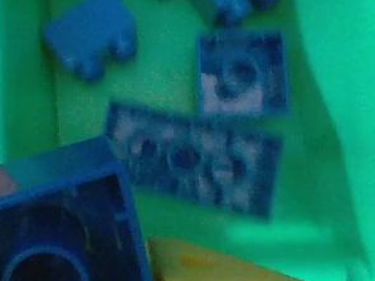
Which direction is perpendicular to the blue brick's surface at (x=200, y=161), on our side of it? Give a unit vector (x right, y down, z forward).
x=0.04, y=-0.09, z=-1.00

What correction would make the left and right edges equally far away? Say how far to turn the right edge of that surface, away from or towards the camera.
Turn it 4° towards the camera.

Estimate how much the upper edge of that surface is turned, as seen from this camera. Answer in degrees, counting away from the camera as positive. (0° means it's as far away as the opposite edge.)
3

